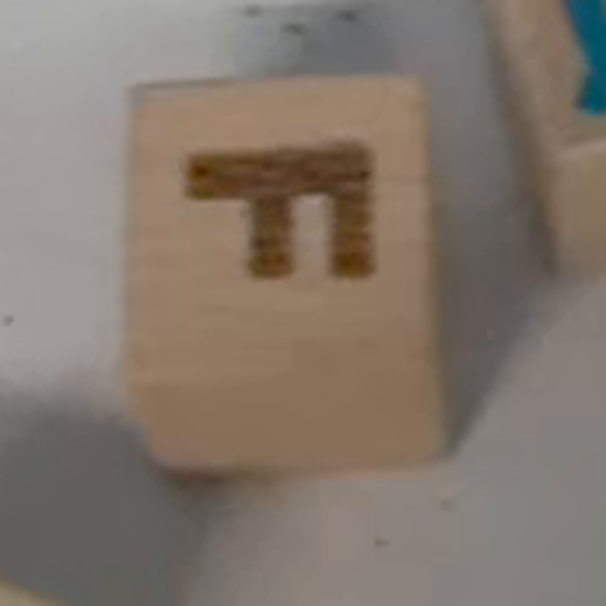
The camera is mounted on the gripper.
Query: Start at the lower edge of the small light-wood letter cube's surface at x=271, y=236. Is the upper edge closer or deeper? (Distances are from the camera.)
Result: deeper
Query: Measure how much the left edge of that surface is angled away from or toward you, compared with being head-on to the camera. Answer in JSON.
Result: {"direction": "away", "degrees": 6}
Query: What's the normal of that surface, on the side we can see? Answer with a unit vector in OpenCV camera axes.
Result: [-0.09, -0.35, -0.93]
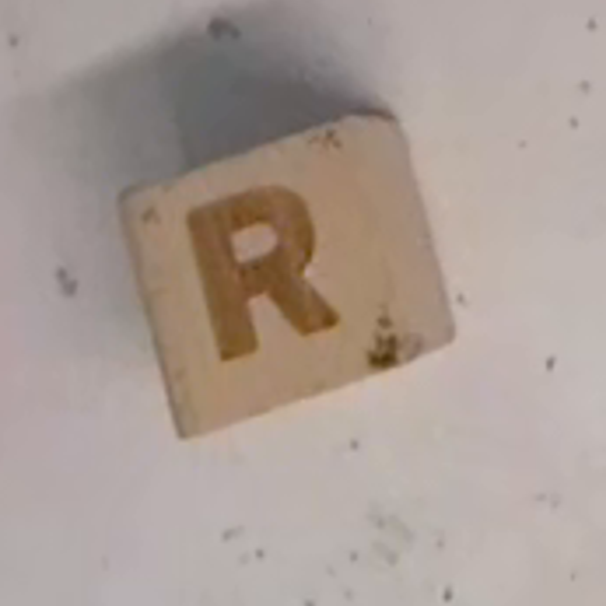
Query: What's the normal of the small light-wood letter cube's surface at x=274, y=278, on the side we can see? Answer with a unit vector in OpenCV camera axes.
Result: [-0.22, 0.05, -0.97]
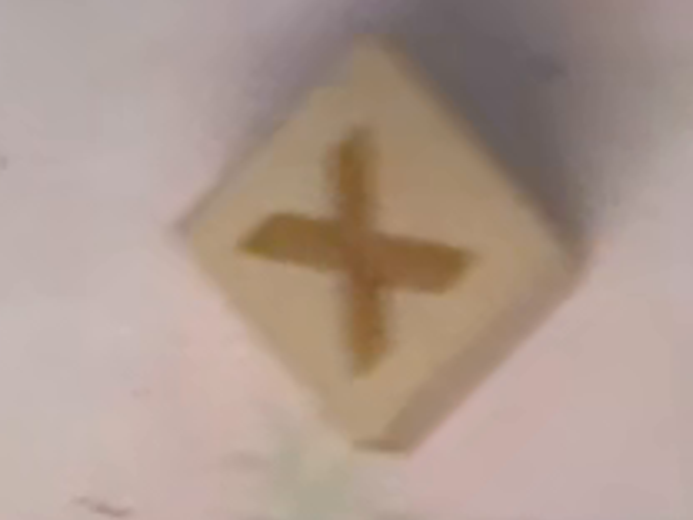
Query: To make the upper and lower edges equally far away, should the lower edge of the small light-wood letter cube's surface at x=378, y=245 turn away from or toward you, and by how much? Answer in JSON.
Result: {"turn": "away", "degrees": 5}
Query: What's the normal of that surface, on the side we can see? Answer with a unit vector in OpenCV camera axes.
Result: [-0.14, -0.08, -0.99]
